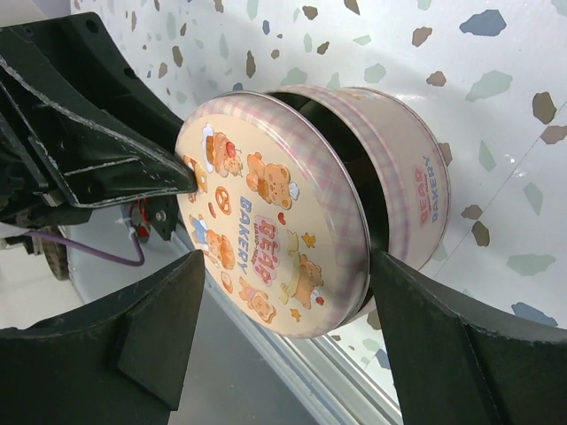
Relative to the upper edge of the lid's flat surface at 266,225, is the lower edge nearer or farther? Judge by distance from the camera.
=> Farther
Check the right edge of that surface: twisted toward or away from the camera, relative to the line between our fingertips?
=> Toward
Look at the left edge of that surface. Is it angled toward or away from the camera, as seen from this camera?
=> Away
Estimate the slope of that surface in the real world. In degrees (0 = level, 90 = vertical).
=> 8°
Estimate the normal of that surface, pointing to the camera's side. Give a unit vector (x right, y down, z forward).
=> x=-0.70, y=0.34, z=-0.62
